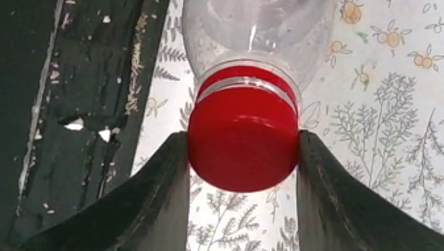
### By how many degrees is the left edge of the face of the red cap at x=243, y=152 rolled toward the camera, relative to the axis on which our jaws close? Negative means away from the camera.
2

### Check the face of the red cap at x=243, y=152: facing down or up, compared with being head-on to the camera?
down

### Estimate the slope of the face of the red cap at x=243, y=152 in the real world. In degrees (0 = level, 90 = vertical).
32 deg

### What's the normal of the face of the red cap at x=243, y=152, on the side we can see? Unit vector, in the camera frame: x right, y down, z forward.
(-0.02, 0.60, -0.80)

